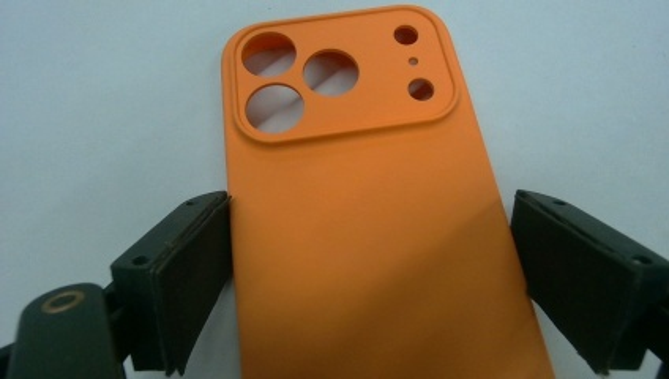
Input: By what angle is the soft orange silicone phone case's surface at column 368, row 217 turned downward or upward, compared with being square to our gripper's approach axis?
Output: Up by 32°
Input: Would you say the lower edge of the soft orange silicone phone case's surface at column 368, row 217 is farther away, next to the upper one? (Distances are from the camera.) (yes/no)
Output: No
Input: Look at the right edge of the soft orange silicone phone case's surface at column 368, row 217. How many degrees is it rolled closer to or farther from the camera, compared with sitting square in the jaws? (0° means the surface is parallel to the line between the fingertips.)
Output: Closer by 1°
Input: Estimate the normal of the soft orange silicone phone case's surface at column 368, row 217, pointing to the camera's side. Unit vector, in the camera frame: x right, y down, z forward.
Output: (-0.01, -0.25, -0.97)
